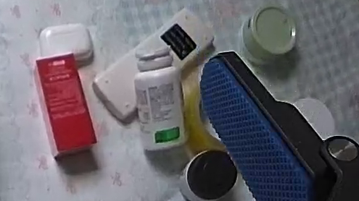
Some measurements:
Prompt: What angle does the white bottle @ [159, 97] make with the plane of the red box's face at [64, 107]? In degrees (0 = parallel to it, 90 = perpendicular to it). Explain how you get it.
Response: Ends: upper [153, 45]; lower [164, 149]
Axis, lower to upper (right, down, forward): (-0.14, -0.99, -0.10)
Other normal: (0.33, -0.27, -0.91)
Result: 18 degrees

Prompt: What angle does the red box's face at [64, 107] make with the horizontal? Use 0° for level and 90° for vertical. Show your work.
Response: Normal (right, down, forward): (0.33, -0.27, -0.91)
Up: (0.34, -0.30, -0.89)
Result: 2 degrees

